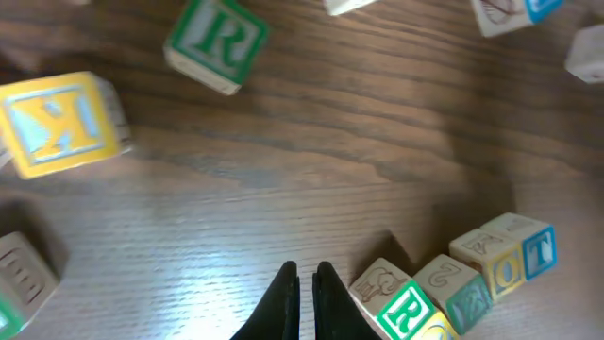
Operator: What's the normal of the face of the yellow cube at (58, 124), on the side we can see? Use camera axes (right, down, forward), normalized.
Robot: [0.34, 0.14, -0.93]
